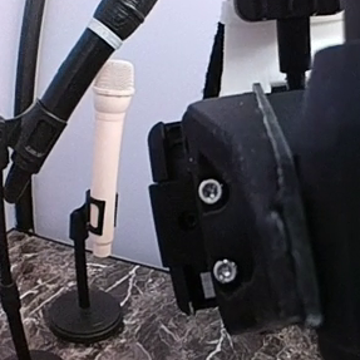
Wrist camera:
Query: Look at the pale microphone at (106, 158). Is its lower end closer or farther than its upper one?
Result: farther
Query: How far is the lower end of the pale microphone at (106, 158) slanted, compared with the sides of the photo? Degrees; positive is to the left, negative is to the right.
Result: 6
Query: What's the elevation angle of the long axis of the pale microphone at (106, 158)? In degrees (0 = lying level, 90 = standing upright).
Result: 87°
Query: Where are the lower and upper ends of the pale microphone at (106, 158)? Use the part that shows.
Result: (102, 256) and (121, 60)
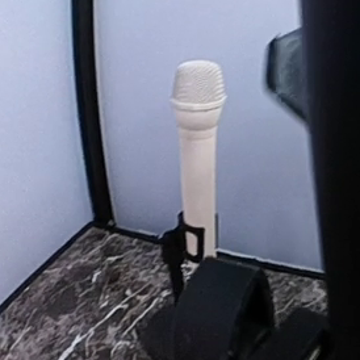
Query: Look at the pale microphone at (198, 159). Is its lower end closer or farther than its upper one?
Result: farther
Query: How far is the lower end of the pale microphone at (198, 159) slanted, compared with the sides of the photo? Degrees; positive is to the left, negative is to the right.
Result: -1
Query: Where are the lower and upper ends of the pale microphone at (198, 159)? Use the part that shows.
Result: (203, 257) and (199, 61)
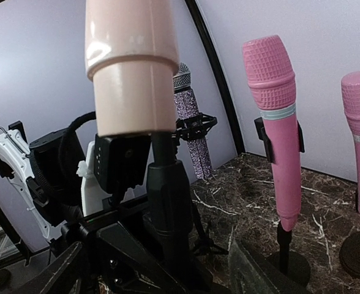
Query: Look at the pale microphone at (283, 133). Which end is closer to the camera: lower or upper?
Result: upper
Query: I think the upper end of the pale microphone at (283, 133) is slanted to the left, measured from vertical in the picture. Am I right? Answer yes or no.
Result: yes
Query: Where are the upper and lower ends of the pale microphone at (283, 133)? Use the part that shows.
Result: (260, 38) and (289, 231)
